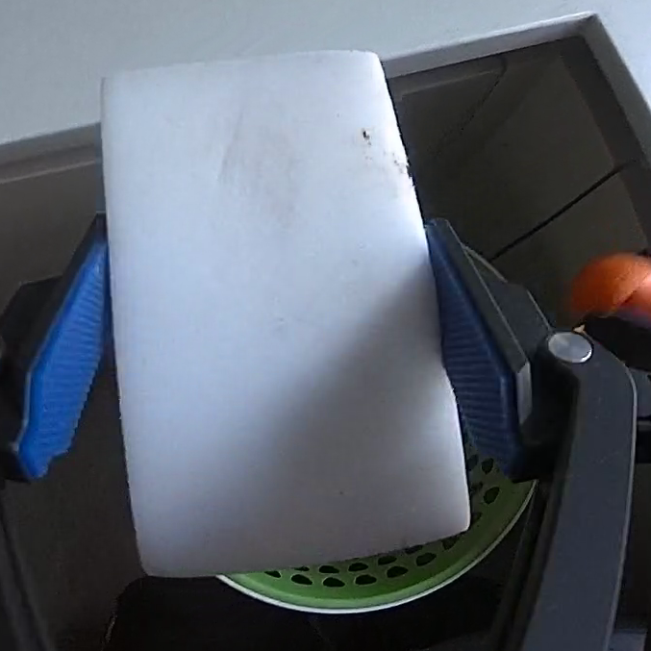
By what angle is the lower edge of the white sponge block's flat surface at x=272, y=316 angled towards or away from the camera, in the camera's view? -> towards the camera by 3 degrees
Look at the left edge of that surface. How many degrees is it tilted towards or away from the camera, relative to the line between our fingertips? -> towards the camera by 3 degrees
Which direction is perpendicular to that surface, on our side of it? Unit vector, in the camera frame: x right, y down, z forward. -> [0.15, -0.03, -0.99]
